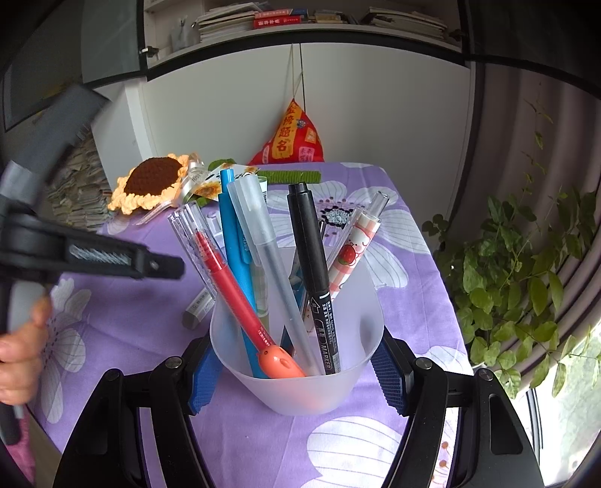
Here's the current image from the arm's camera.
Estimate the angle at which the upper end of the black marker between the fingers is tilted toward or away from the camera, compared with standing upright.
26° away
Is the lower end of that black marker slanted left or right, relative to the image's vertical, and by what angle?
10° right
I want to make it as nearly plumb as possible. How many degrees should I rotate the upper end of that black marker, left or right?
turn it 11° right
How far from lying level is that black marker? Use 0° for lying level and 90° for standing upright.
62°
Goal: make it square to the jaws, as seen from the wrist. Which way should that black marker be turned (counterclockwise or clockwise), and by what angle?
turn it 11° clockwise
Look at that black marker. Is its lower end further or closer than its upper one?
further
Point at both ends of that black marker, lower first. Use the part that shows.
x=332, y=373 and x=297, y=183
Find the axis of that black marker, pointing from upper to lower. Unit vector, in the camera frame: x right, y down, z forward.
(0.19, 0.96, 0.21)
